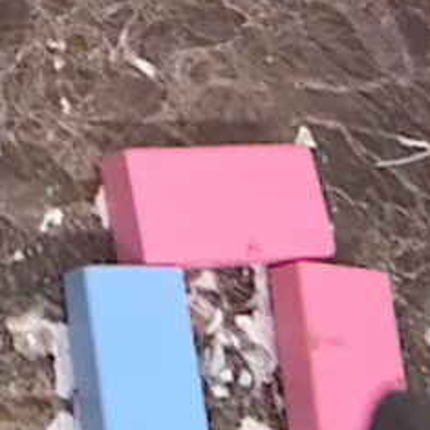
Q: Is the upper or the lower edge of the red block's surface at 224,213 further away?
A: Upper
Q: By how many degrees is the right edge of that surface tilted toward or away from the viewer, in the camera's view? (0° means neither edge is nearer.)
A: Away by 32°
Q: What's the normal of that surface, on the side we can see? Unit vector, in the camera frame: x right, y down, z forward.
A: (0.52, -0.17, -0.84)
